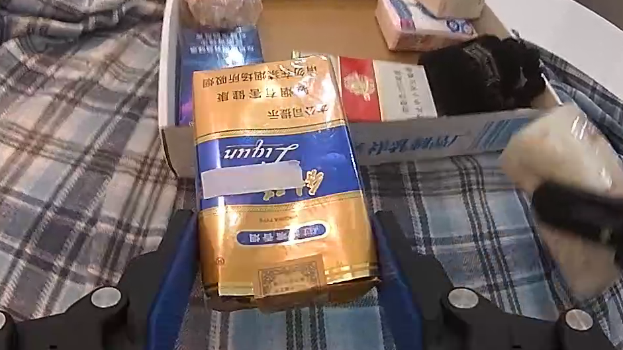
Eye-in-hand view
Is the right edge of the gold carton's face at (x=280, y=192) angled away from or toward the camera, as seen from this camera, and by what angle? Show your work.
Normal (right, down, forward): (0.06, -0.45, -0.89)
Result: 0°
